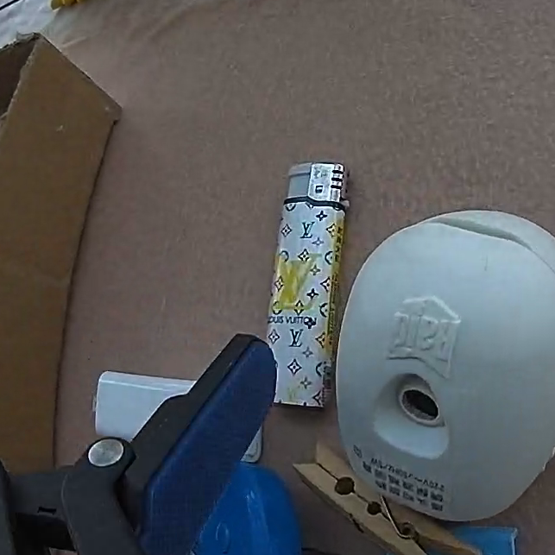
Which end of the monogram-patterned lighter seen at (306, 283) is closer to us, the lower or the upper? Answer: The lower end.
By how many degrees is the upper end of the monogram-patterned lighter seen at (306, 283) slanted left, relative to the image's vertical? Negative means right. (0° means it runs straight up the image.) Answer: -4
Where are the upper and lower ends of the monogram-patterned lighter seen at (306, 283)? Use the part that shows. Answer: (318, 160) and (300, 405)
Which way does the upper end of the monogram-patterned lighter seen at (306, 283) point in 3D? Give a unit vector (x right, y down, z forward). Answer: x=0.10, y=-0.96, z=0.25
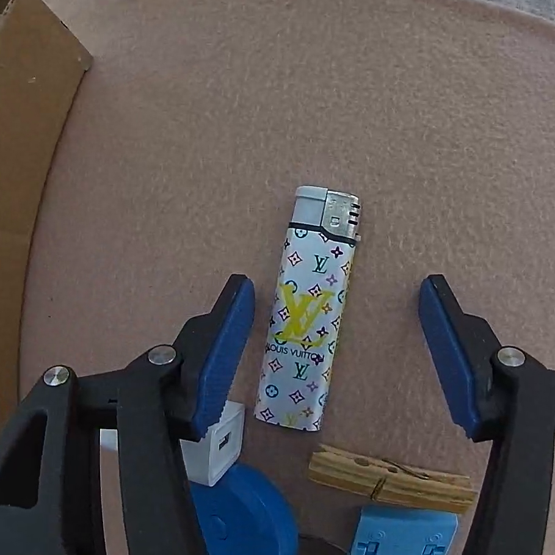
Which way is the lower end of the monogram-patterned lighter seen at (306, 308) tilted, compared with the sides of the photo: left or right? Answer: Left.
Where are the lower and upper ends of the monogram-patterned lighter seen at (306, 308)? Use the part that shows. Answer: (288, 427) and (325, 188)
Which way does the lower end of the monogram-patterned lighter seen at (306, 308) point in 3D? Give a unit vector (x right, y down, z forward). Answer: x=-0.17, y=0.99, z=-0.01
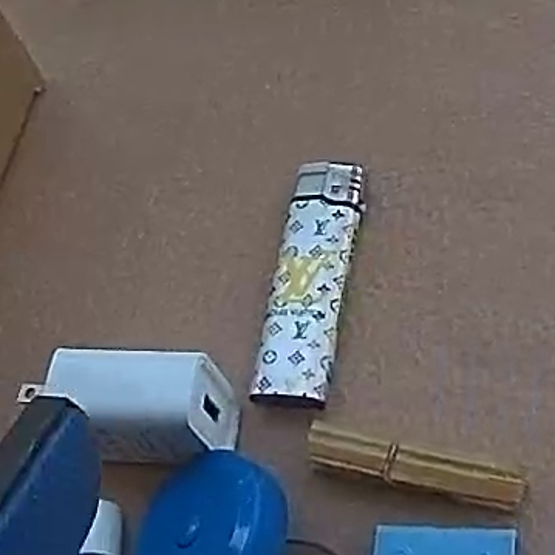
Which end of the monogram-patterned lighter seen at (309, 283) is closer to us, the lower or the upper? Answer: The lower end.
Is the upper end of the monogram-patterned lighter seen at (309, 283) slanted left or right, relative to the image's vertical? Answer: Right.
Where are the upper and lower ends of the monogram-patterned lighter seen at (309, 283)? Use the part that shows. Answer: (332, 160) and (286, 406)
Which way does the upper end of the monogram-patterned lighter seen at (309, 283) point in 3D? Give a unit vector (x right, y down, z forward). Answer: x=0.18, y=-0.87, z=0.46
